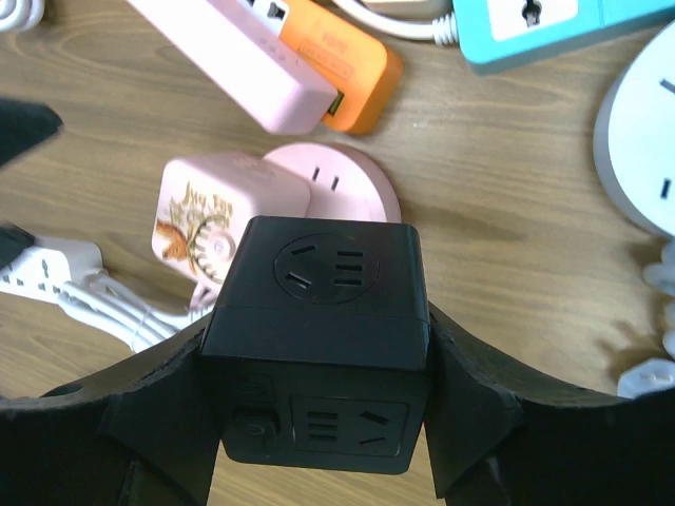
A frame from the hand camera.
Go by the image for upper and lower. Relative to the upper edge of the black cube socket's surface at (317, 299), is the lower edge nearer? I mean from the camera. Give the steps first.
Normal (right, down, forward): [0.00, -0.74, -0.68]
Result: Yes.
